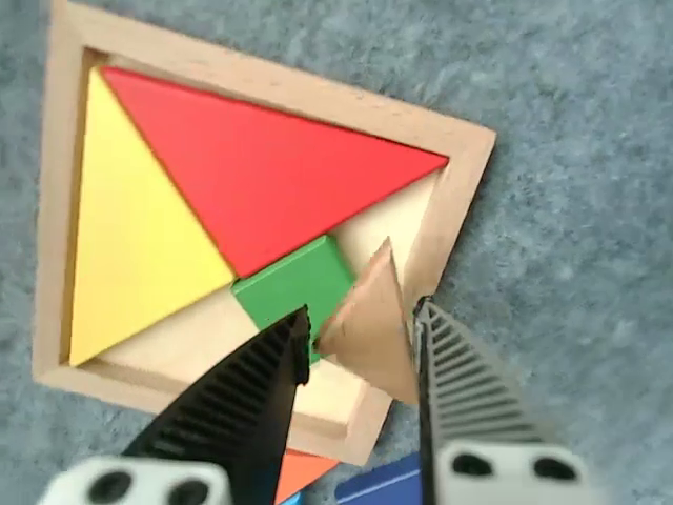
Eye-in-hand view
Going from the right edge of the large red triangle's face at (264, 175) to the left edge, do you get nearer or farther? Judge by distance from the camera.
Farther
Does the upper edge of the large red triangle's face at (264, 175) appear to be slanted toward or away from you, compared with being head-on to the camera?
Toward
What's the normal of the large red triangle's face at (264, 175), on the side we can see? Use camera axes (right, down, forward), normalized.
(-0.07, 0.33, -0.94)
